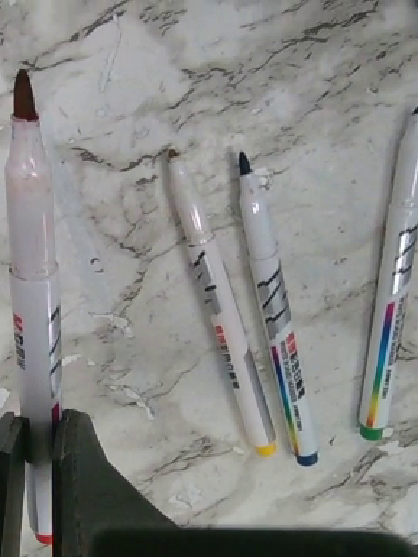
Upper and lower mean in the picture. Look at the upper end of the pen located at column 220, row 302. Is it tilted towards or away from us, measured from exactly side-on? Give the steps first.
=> Ends: upper column 170, row 150; lower column 268, row 455
Axis, lower to upper (right, down, forward): (-0.29, -0.86, -0.42)
Result: towards
